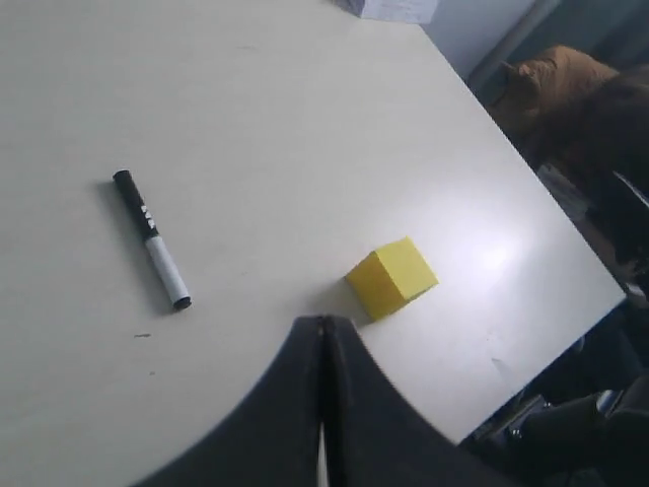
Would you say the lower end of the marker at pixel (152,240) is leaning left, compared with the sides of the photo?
No
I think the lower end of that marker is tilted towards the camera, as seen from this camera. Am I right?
Yes
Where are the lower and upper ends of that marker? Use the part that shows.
(185,308) and (119,171)
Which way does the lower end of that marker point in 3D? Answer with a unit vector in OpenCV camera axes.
(0.49, 0.84, -0.23)
